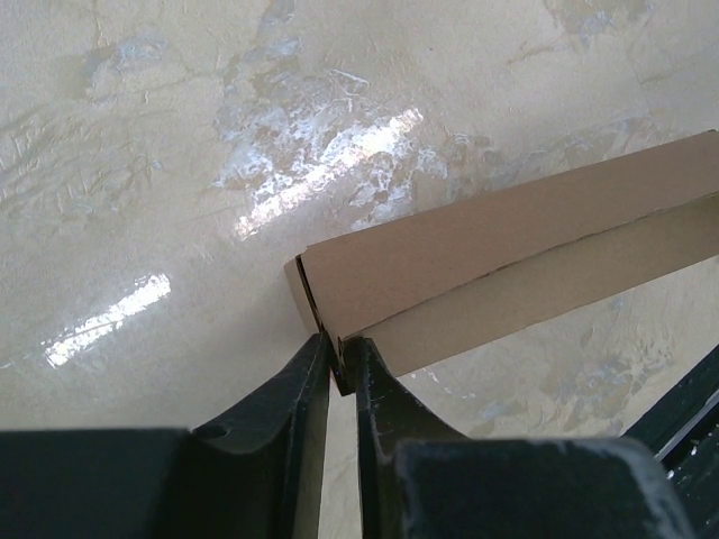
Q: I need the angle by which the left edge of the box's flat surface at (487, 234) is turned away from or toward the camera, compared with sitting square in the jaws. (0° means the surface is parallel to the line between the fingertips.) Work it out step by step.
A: Normal (right, down, forward): [-0.02, -0.57, -0.82]
Line between the fingertips: [1.00, 0.00, 0.00]
Result: 1 deg away
